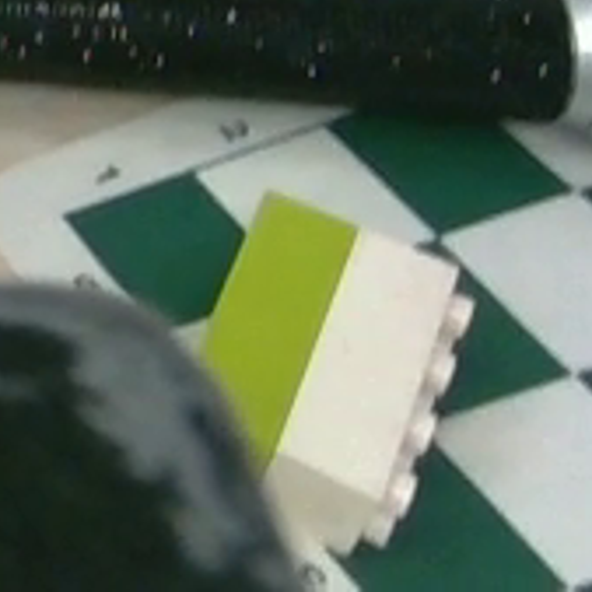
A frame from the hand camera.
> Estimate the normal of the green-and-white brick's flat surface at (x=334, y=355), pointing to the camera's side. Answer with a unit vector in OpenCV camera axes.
[0.21, -0.48, -0.85]
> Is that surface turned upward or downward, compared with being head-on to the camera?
Up.
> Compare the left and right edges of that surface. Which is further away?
Right.
